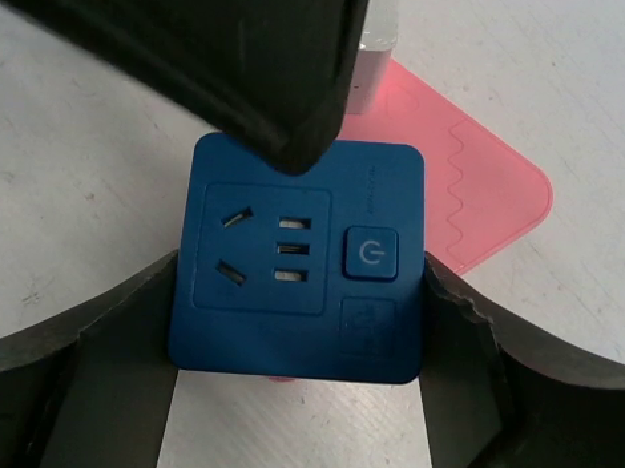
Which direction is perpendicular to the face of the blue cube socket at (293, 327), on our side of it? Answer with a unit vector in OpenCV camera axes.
[0.01, -0.23, -0.97]

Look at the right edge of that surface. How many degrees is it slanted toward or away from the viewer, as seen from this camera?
2° toward the viewer

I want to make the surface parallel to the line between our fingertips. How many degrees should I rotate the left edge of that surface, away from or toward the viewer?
turn it 1° away from the viewer

